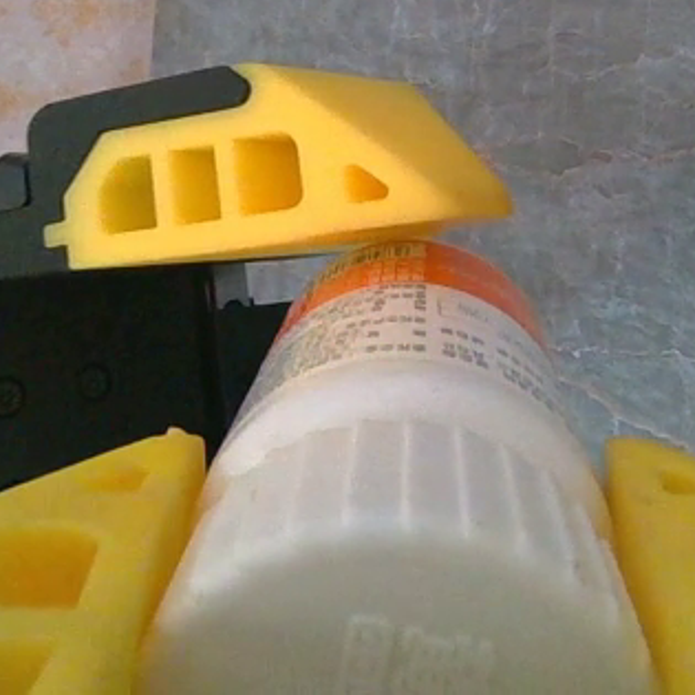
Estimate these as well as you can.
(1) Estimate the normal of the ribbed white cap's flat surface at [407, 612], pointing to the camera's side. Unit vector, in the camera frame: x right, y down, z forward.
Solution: [-0.12, 0.19, -0.97]
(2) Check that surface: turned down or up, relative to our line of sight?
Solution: down
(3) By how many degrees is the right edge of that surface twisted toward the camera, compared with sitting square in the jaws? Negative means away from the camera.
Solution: 3
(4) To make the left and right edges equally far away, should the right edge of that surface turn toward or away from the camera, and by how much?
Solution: turn it 3 degrees away from the camera
